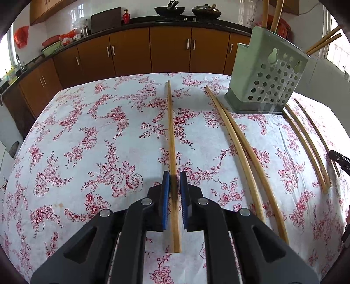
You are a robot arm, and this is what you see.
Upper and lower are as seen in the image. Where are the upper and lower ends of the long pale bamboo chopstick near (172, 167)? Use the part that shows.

(169, 80) and (177, 252)

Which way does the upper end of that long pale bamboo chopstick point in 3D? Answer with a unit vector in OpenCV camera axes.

[-0.05, -0.77, 0.63]

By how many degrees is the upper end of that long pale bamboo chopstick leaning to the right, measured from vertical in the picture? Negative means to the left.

-3

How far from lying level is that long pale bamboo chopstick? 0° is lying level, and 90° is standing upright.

1 degree

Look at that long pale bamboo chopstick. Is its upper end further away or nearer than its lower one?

further away

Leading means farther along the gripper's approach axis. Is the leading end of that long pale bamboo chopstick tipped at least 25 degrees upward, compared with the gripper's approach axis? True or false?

true

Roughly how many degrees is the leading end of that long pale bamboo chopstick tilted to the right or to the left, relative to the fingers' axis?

3 degrees left

